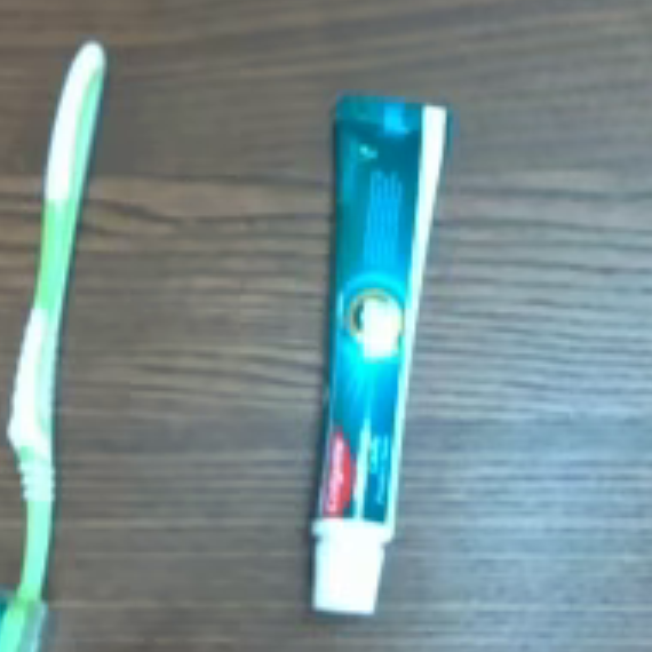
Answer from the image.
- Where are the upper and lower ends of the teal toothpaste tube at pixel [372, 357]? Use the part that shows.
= [396, 100] and [347, 614]
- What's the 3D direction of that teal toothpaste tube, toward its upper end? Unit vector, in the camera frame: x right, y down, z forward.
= (0.10, -0.94, 0.33)
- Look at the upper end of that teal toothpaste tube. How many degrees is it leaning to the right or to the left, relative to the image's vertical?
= 5 degrees to the right.
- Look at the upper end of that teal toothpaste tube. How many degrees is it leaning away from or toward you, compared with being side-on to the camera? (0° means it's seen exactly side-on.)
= 19 degrees away from me.
